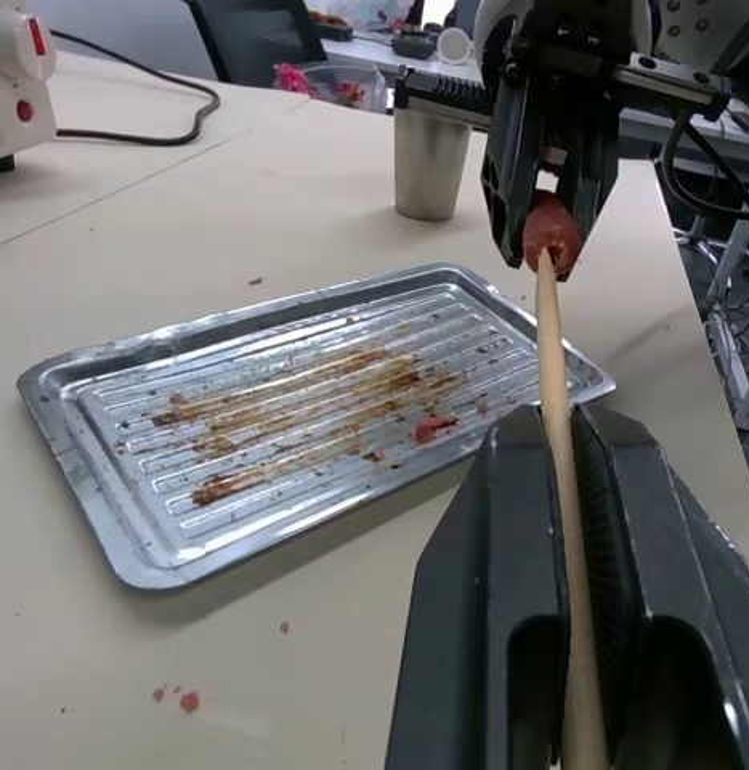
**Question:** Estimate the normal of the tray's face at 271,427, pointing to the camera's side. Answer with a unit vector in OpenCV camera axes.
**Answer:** x=0.06, y=-0.81, z=-0.58

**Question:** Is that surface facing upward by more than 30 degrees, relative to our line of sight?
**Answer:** Yes

